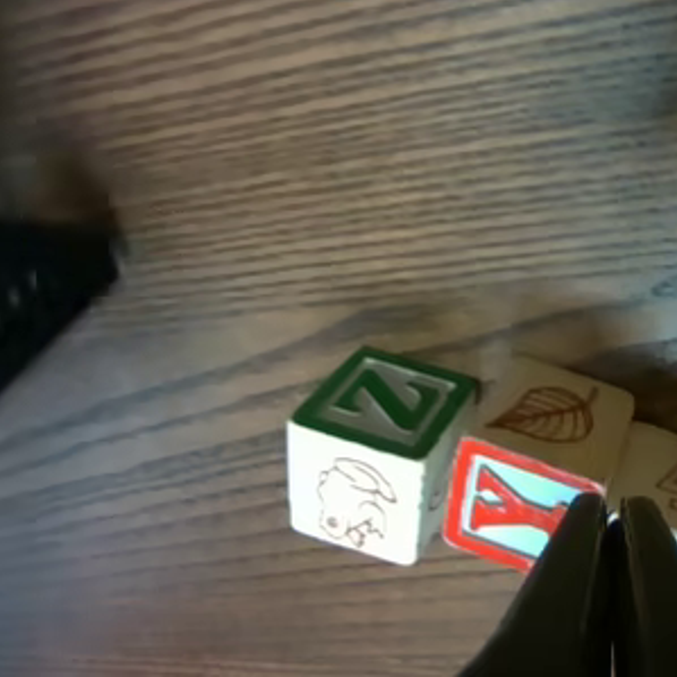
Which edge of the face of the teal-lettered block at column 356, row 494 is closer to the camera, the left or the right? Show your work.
Normal (right, down, forward): x=-0.50, y=0.49, z=-0.72
Result: Right

